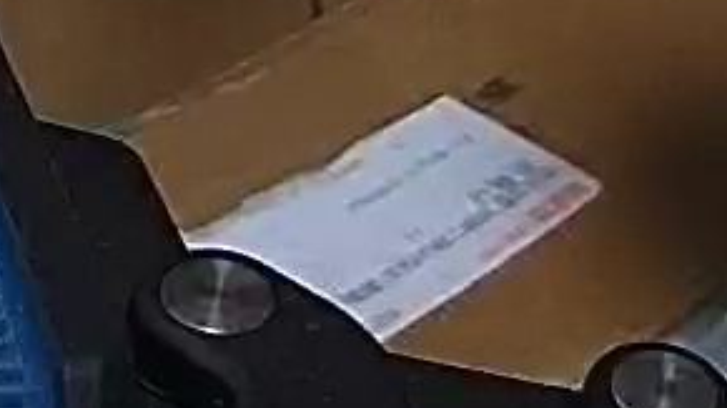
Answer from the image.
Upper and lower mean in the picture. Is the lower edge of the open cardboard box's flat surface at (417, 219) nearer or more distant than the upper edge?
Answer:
Nearer.
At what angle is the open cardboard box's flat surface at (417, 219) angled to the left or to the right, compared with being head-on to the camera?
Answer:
To the left by 1 degree.
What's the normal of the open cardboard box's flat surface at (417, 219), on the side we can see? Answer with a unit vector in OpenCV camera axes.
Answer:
[-0.03, -0.78, -0.62]
